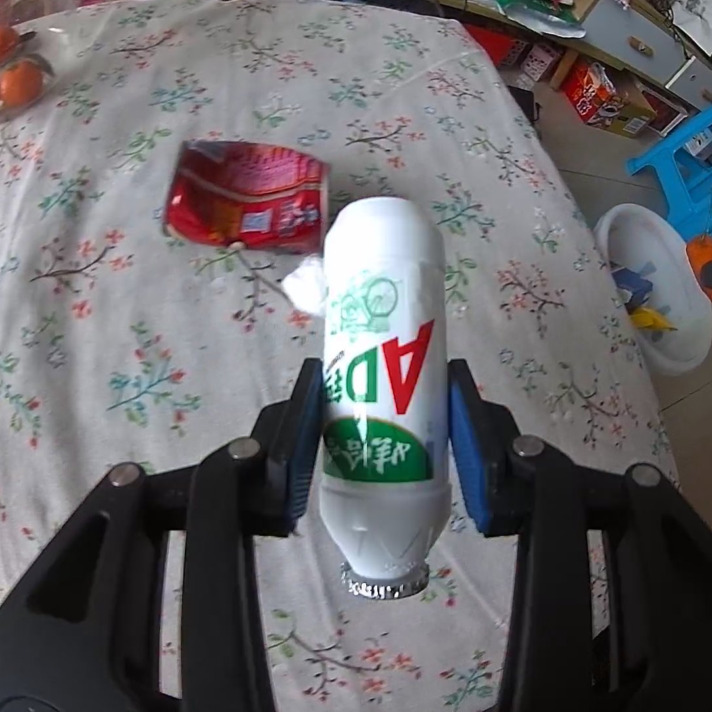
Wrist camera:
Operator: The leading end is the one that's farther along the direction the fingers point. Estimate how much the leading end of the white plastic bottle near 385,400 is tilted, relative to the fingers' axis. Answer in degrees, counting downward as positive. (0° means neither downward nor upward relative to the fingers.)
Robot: -57
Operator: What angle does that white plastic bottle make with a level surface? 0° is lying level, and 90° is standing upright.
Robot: 9°
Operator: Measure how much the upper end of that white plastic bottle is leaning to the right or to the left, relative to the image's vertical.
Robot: to the left by 1°
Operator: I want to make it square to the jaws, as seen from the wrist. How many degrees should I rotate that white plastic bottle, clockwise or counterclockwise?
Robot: turn it clockwise by 1°
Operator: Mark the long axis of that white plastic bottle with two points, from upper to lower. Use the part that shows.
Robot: 382,197 and 388,598
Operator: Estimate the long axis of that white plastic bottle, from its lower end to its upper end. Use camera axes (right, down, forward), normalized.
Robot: [0.00, -0.99, 0.10]
